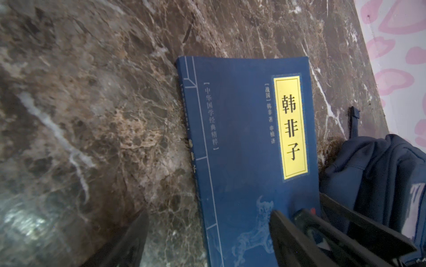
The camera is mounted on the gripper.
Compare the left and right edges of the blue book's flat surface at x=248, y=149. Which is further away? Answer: Right
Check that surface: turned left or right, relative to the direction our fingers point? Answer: Right
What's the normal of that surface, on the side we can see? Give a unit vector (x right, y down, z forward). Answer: (0.41, -0.01, -0.91)
